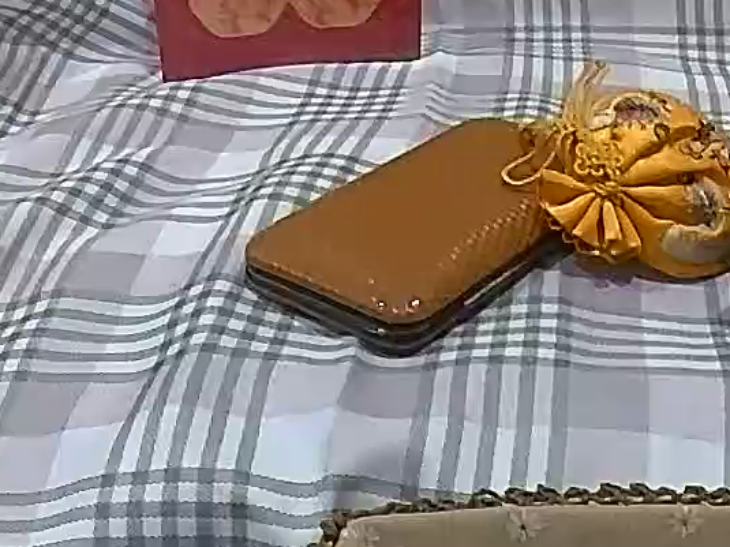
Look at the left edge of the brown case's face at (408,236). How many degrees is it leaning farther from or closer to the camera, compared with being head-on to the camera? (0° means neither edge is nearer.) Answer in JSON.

{"direction": "none", "degrees": 0}

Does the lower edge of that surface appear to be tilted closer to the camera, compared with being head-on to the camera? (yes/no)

yes

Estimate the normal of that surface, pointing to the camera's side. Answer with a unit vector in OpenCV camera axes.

[-0.03, -0.81, -0.59]

